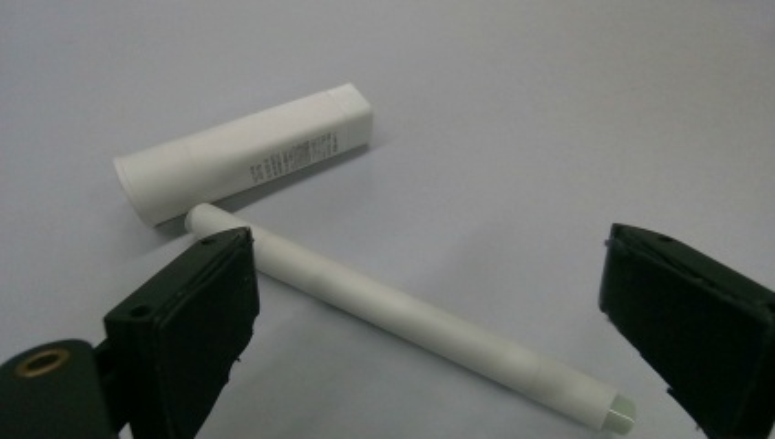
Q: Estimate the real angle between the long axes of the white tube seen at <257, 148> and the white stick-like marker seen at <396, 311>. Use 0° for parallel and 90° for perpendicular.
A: 60 degrees.
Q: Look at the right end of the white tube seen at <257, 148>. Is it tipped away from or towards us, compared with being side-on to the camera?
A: Away.
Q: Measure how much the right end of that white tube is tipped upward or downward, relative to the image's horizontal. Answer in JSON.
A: {"direction": "up", "degrees": 19}
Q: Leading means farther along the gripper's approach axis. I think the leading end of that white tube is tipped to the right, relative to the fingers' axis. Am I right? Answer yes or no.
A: Yes.
